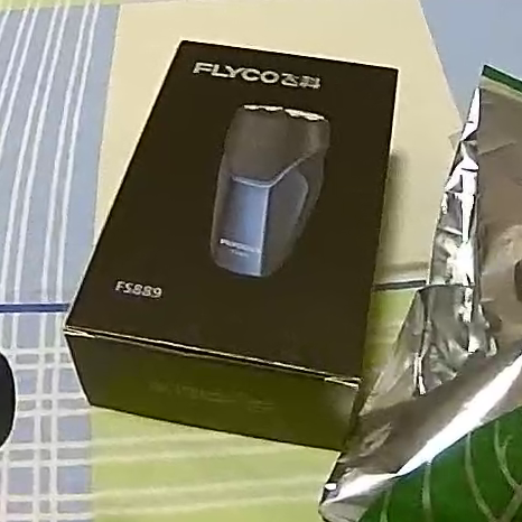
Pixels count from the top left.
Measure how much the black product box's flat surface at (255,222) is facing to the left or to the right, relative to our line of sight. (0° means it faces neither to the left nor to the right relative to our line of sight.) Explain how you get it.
Normal (right, down, forward): [0.03, -0.60, -0.80]
Result: 2 degrees right

